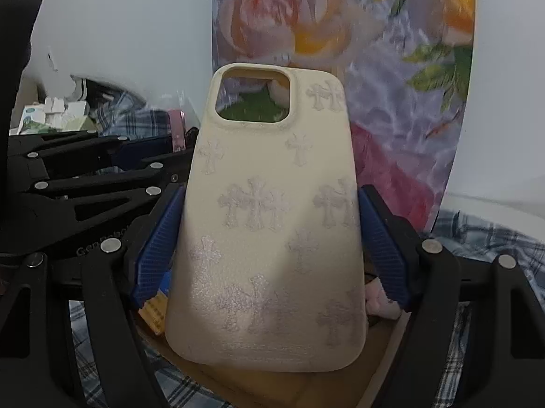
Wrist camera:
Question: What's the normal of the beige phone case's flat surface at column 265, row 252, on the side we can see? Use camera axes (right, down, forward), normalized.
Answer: [0.03, -0.42, -0.91]

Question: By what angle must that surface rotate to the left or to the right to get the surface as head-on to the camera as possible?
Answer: Turn it to the left by 1 deg

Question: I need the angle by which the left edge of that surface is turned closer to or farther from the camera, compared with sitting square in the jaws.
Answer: Closer to the camera by 1 deg

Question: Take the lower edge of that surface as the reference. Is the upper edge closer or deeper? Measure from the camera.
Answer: Deeper

